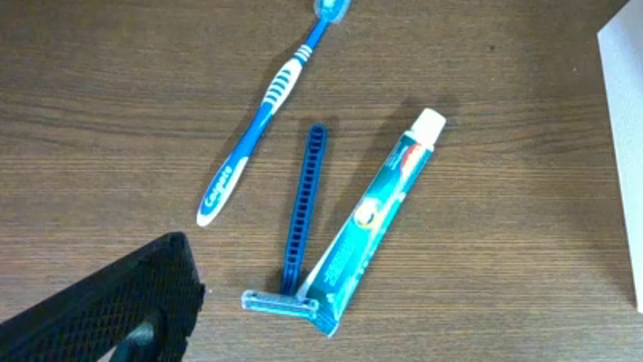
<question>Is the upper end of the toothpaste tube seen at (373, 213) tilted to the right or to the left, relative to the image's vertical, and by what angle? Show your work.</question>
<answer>Ends: upper (434, 111); lower (303, 329)
Result: To the right by 31°.</answer>
